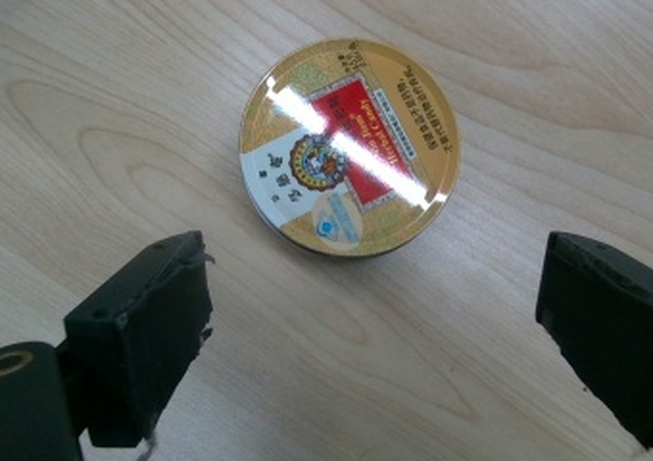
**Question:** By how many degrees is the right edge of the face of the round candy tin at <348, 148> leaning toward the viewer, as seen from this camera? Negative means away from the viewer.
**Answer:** -6

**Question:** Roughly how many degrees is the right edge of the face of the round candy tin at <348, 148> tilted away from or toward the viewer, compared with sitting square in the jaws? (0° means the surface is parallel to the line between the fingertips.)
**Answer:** Away by 4°.

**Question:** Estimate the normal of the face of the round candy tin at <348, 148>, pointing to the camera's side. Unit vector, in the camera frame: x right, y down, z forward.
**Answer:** [0.05, -0.05, -1.00]

